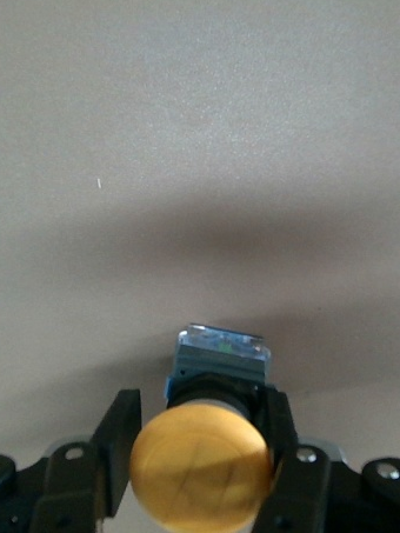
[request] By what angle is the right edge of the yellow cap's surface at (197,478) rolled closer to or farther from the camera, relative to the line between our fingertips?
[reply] Closer to the camera by 1°
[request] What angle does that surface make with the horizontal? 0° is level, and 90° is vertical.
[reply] 6°
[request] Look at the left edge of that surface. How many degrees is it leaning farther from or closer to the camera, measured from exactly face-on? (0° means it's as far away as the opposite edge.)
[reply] Farther from the camera by 5°
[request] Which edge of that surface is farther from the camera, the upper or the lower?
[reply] The lower edge
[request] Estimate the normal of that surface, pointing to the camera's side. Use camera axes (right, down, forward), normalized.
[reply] x=-0.08, y=0.10, z=-0.99
